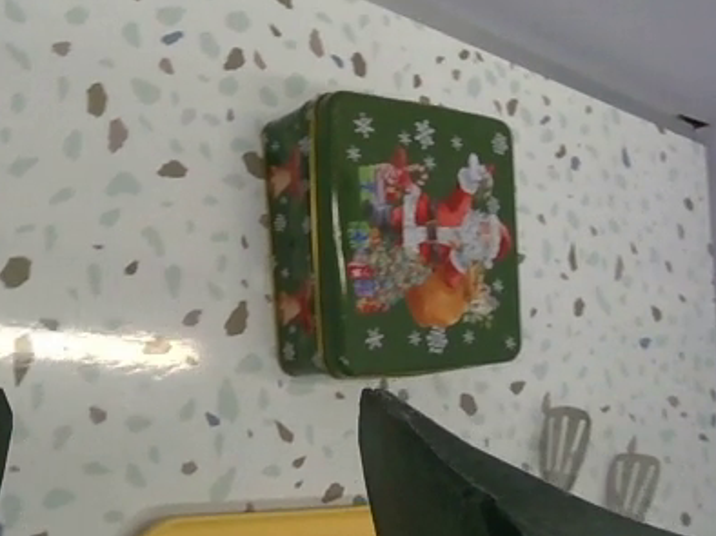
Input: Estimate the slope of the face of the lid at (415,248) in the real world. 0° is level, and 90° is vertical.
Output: 4 degrees.
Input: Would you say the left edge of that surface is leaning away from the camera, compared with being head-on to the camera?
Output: No.
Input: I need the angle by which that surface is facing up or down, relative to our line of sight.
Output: 8 degrees up.
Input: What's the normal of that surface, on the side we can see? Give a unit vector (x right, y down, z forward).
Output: [0.68, -0.07, -0.73]
